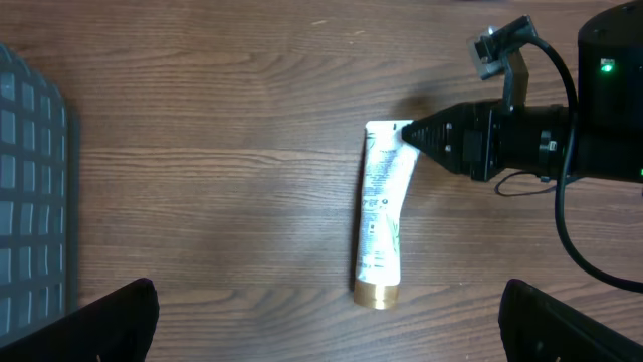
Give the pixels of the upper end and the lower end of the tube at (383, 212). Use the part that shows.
(392, 119) and (373, 308)
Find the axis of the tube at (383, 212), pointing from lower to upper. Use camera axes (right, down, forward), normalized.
x=0.13, y=-0.98, z=0.18
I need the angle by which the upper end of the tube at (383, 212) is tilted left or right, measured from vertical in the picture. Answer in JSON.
{"direction": "right", "degrees": 6}
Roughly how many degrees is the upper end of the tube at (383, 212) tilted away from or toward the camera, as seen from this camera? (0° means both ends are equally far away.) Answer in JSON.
{"direction": "away", "degrees": 7}
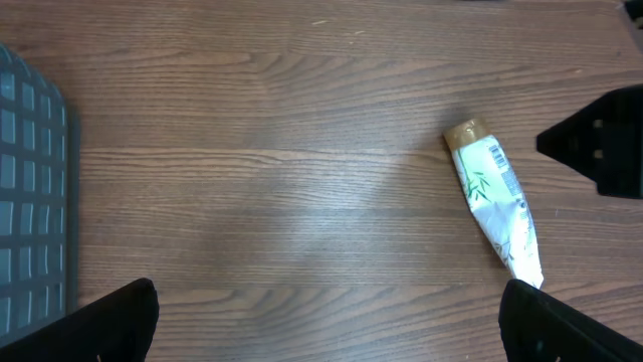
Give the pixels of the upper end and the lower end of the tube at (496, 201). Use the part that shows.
(460, 124) and (534, 288)
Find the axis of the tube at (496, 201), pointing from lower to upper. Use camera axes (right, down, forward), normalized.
x=-0.38, y=-0.92, z=0.09
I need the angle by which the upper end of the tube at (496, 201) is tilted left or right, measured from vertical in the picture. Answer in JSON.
{"direction": "left", "degrees": 24}
